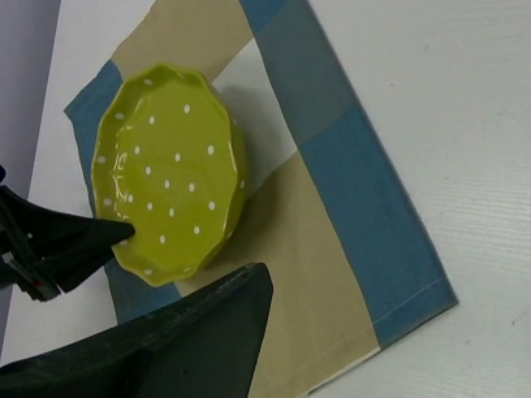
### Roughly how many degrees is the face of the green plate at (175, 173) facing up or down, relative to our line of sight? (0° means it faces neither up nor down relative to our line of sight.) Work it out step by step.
Normal (right, down, forward): (-0.64, -0.01, -0.77)
Result: 4 degrees up

